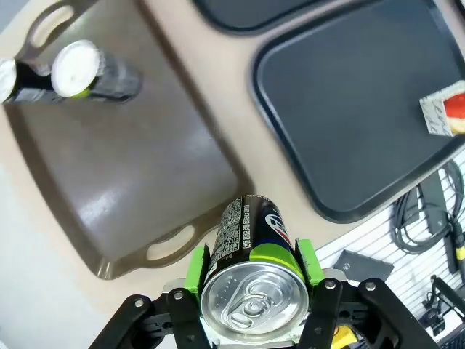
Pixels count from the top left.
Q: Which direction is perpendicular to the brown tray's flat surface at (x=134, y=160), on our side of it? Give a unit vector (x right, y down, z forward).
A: (-0.05, 0.22, -0.98)
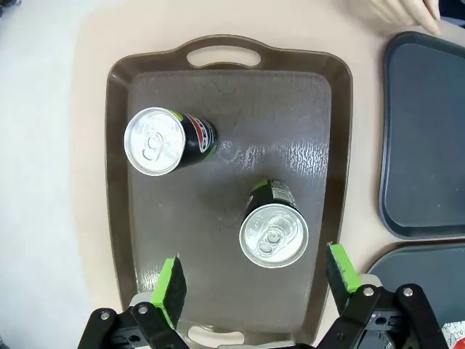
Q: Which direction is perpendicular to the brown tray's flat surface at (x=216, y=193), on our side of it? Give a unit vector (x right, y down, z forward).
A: (-0.14, 0.16, -0.98)
